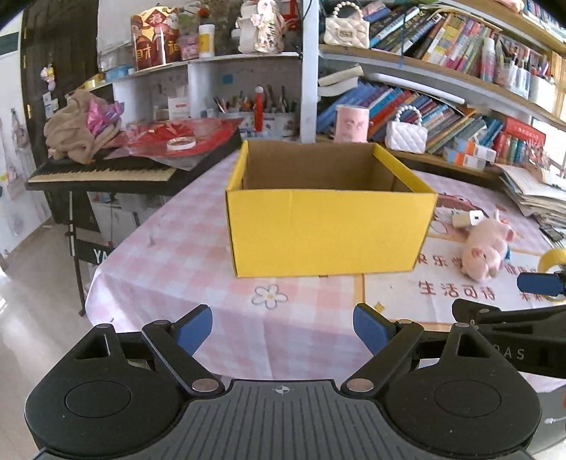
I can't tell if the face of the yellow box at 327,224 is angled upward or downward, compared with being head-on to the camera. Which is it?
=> Down
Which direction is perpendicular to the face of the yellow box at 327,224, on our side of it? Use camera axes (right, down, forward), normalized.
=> (0.04, 0.56, -0.83)
